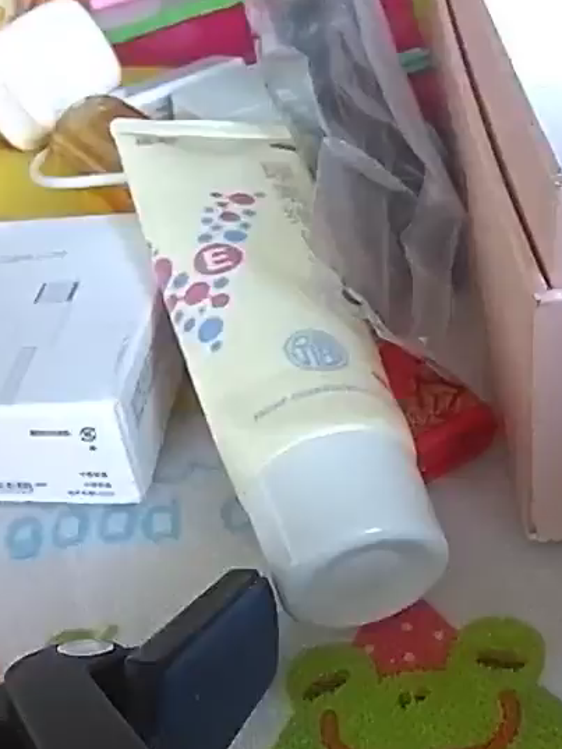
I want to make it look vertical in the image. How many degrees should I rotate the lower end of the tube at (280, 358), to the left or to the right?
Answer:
Turn it 20 deg to the left
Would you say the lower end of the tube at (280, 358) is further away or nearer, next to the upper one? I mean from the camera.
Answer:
Nearer
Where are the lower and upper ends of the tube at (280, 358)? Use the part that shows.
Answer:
(382, 617) and (188, 94)
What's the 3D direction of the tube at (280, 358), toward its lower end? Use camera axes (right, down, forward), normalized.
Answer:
(0.27, 0.73, -0.63)
